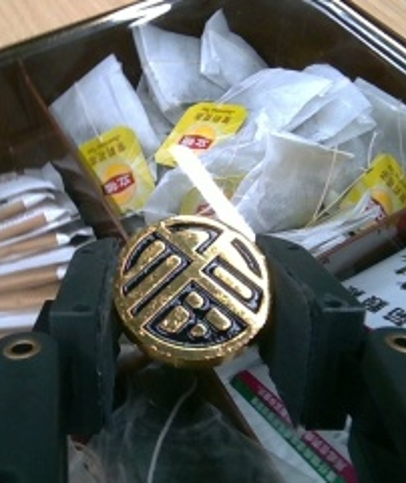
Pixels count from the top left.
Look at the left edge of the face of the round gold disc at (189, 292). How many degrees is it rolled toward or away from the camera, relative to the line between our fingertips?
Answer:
away by 6°
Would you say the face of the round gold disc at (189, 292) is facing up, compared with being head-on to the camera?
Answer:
yes
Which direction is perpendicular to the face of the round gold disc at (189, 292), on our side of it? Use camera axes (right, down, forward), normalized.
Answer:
[0.01, -0.53, -0.85]
